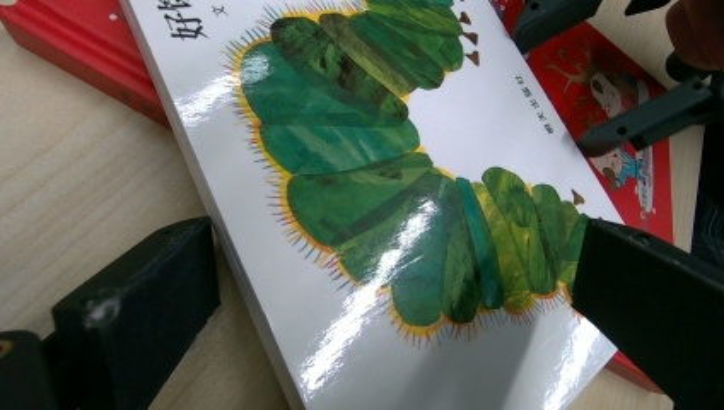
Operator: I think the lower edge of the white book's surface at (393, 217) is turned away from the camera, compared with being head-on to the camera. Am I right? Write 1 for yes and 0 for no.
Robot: 0
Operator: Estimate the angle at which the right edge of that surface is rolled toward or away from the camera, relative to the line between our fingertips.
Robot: 23° away
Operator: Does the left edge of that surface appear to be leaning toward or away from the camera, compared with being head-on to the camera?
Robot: toward
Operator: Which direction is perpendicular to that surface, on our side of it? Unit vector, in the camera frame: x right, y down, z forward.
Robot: x=0.39, y=-0.33, z=-0.86
